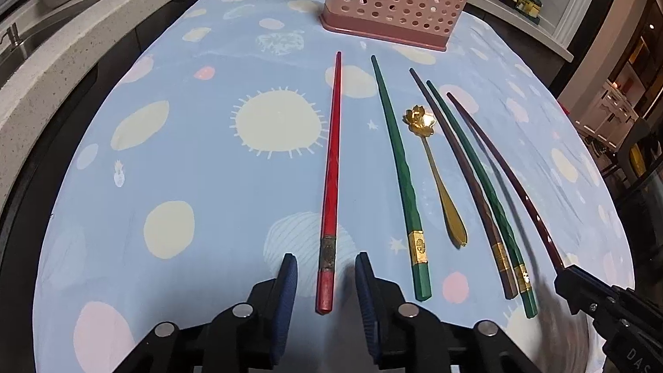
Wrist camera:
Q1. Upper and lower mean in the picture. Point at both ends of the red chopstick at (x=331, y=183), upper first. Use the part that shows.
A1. (x=338, y=51) and (x=323, y=314)

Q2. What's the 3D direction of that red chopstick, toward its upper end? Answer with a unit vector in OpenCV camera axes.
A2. [0.05, -0.83, 0.56]

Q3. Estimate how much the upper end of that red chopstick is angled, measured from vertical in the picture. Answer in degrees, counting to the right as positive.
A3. 3

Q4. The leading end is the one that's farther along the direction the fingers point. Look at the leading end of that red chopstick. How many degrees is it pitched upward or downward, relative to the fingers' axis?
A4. up by 41°

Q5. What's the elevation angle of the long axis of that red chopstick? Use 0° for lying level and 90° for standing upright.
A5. 0°

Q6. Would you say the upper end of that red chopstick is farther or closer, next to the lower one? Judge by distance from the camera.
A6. farther

